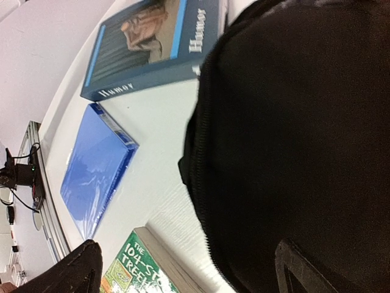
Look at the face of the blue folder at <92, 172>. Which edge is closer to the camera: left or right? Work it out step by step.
Normal (right, down, forward): [-0.52, -0.10, -0.85]
Result: The right edge.

